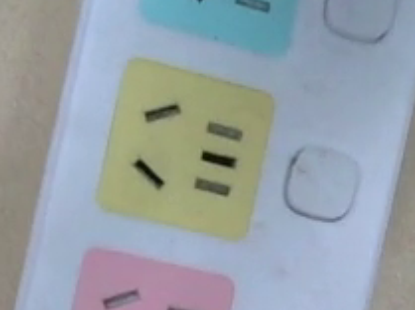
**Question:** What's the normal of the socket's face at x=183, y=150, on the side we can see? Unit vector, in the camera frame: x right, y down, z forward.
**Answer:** [0.16, -0.16, -0.97]

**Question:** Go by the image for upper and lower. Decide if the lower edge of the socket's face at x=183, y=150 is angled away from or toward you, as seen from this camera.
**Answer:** toward

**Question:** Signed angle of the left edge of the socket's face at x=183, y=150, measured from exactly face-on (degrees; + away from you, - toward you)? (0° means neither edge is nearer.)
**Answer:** -8

